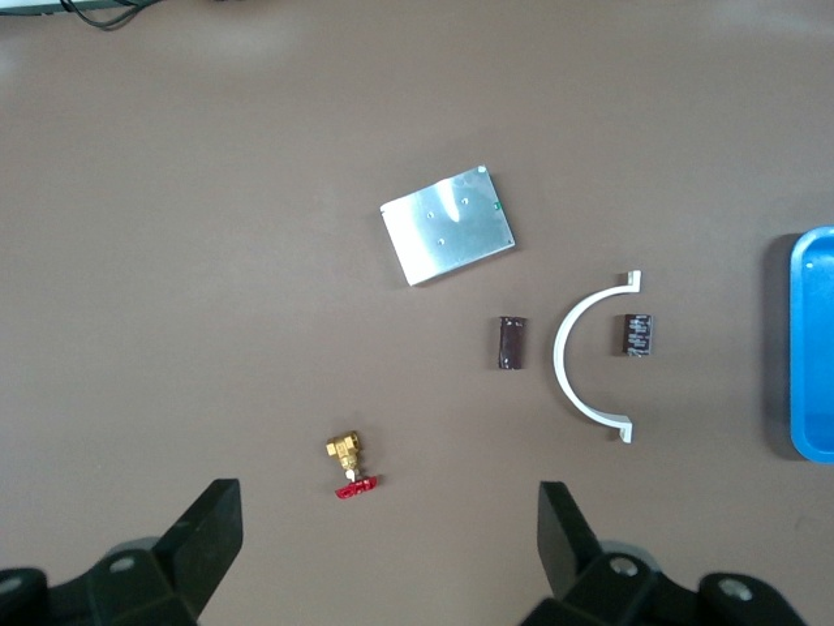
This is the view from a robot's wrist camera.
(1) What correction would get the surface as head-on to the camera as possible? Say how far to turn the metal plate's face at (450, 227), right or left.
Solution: Turn it right by 2°
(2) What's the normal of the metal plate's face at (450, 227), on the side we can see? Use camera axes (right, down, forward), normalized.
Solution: x=-0.10, y=0.02, z=-1.00
